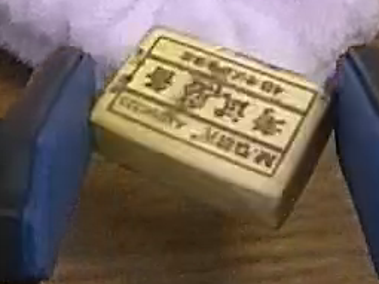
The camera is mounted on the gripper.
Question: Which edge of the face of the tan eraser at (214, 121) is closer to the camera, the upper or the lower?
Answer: lower

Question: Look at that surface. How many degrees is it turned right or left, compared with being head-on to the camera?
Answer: left by 1°

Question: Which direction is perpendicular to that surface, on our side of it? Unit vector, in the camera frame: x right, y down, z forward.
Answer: x=-0.04, y=-0.60, z=-0.80

